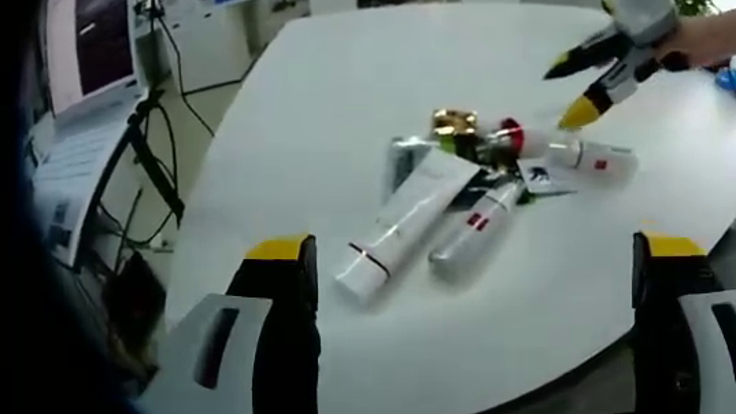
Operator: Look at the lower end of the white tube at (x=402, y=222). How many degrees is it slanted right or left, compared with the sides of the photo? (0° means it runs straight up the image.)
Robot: 38° left
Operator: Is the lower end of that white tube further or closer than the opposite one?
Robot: closer
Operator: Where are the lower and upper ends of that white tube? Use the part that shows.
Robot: (x=347, y=292) and (x=458, y=150)
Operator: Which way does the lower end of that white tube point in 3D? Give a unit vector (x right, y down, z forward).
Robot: (-0.61, 0.66, -0.44)
